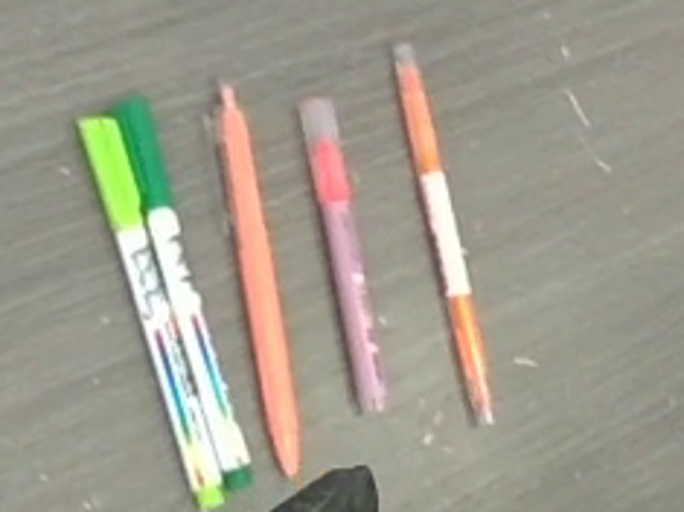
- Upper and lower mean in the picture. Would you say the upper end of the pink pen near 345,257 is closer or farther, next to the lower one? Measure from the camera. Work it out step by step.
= Ends: upper 315,99; lower 374,412
Axis, lower to upper (right, down, forward): (-0.17, -0.97, 0.17)
Result: farther
